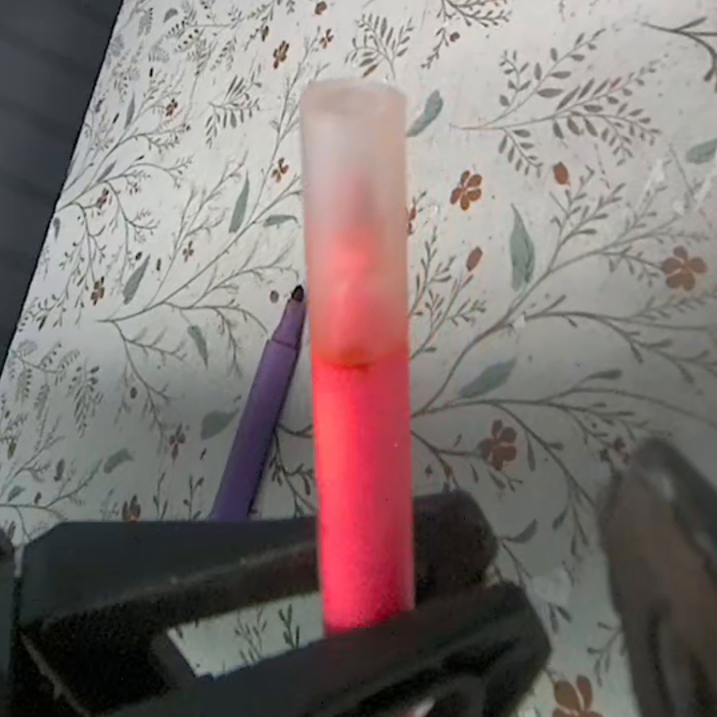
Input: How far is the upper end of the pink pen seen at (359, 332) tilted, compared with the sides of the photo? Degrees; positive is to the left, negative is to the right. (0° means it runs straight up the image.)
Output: 2
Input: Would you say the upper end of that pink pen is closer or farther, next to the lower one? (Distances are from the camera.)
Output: Closer
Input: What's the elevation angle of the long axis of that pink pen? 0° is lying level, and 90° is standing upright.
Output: 34°
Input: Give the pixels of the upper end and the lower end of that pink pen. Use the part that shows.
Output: (352, 82) and (367, 632)
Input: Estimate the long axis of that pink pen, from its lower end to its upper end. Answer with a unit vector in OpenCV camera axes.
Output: [-0.02, -0.84, -0.54]
